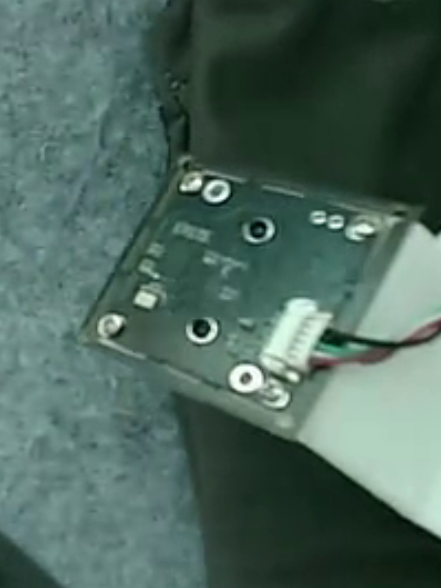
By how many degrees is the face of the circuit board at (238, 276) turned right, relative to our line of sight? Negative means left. -17
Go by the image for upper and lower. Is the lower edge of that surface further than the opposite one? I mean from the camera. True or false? false
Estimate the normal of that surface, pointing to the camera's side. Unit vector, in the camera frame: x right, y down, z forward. [-0.29, -0.38, -0.88]
